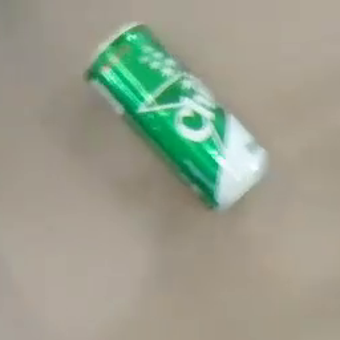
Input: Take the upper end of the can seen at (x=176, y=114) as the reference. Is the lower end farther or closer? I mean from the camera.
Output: closer
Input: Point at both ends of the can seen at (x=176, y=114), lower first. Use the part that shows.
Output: (x=246, y=192) and (x=108, y=37)
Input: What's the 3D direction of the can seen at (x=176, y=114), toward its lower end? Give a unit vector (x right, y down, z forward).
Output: (0.68, 0.73, -0.08)
